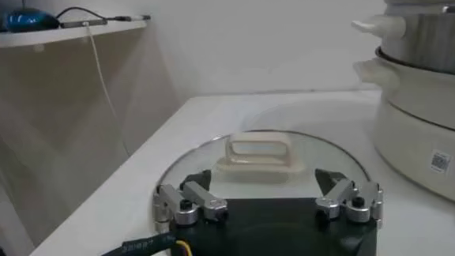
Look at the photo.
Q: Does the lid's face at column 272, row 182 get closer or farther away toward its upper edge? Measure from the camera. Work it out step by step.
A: Normal (right, down, forward): [-0.11, -0.89, -0.43]
Result: Farther away.
